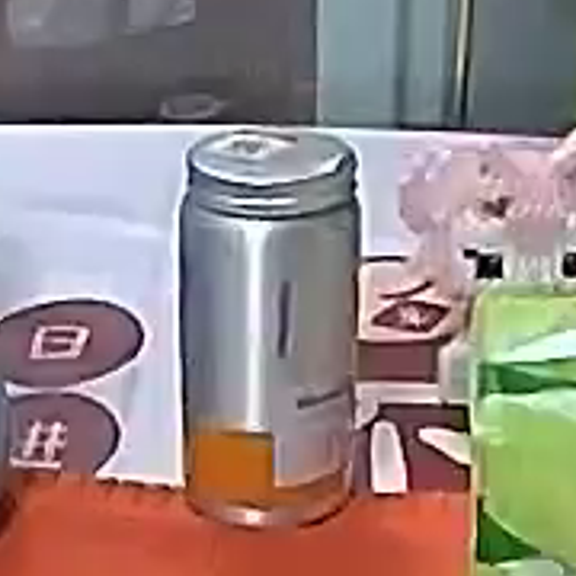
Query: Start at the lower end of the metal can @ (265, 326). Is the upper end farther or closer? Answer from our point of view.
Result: closer
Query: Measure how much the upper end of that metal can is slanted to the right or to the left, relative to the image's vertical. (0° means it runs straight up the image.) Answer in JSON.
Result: {"direction": "right", "degrees": 1}
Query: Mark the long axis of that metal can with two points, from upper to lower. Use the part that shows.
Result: (270, 129) and (262, 523)
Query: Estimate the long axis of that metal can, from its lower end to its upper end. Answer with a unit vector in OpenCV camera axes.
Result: (0.02, -0.94, -0.34)
